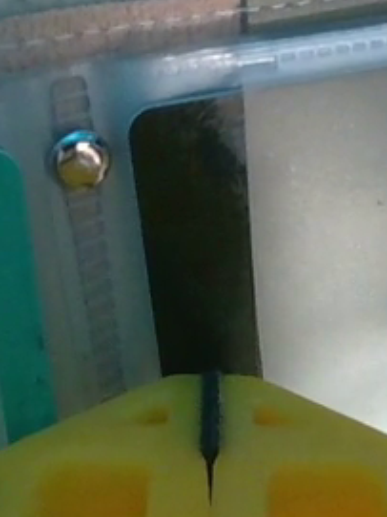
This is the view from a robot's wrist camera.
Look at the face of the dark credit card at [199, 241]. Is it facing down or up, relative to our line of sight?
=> down
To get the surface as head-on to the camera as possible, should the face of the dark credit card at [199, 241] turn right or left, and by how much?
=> turn it 15° left
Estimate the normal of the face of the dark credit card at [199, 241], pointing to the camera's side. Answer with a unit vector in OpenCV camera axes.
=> (0.23, 0.39, -0.89)
